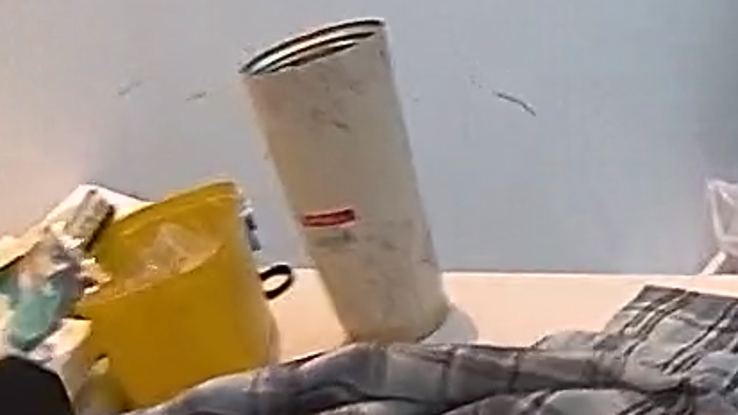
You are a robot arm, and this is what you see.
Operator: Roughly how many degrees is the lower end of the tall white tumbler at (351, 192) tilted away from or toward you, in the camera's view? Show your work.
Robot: Ends: lower (405, 349); upper (306, 32)
Axis, upper to lower (right, down, forward): [0.30, 0.89, 0.34]
Result: 19° away from me
